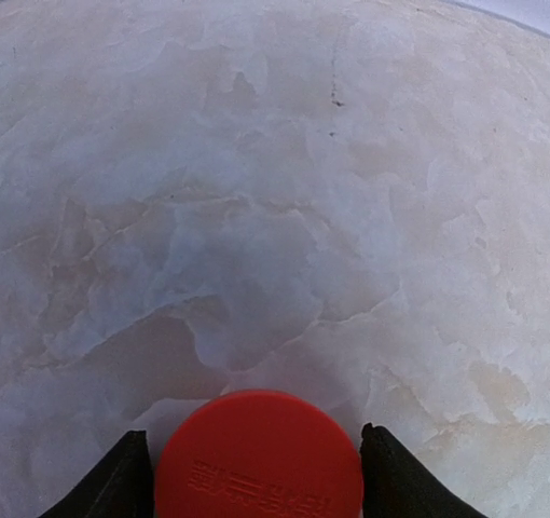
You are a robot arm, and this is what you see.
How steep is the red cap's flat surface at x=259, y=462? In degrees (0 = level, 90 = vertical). 4°
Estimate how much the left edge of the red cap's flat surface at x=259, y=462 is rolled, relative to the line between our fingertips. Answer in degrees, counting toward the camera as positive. -2
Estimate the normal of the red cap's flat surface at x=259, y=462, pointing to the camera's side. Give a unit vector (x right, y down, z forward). (0.01, -0.35, -0.94)
